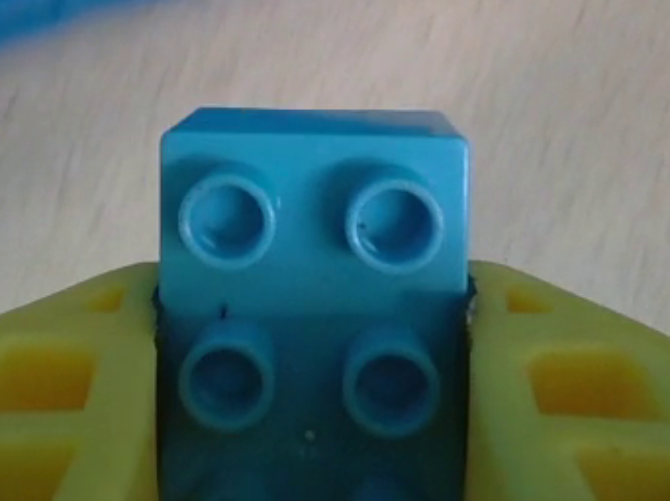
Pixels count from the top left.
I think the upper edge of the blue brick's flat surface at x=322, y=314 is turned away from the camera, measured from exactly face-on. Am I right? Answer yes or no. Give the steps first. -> Normal (right, down, forward): [0.04, 0.26, -0.96]
Result: no
